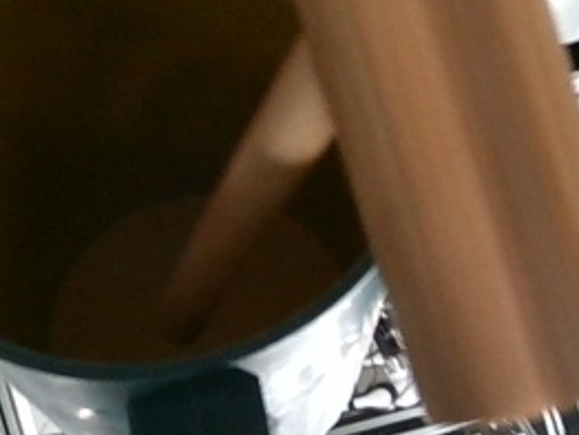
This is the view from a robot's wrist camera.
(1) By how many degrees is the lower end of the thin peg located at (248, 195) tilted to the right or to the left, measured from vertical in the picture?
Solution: To the left by 31°.
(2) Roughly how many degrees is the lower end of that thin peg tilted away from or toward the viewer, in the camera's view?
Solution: Away from the viewer by 53°.
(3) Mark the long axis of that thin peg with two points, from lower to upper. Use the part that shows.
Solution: (165, 335) and (332, 54)
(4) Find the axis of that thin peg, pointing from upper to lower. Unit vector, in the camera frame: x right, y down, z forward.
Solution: [-0.36, 0.53, 0.77]
